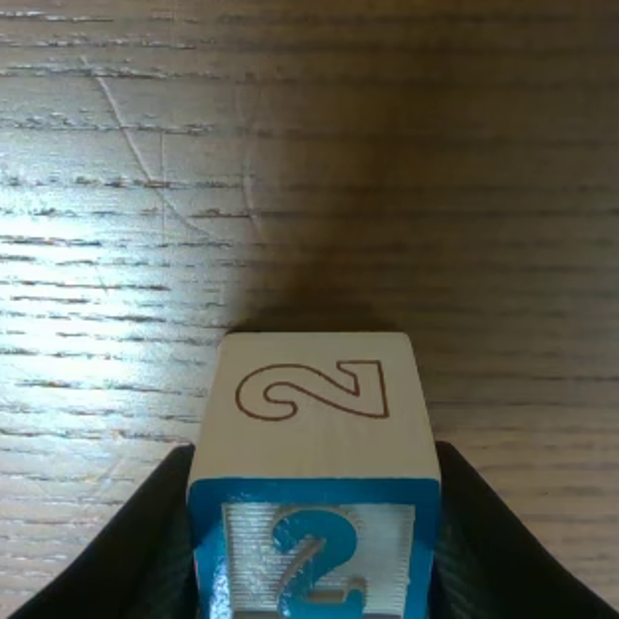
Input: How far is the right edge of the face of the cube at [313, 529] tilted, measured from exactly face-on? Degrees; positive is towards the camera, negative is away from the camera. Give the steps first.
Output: Normal (right, down, forward): (0.00, 0.52, -0.85)
Result: 0
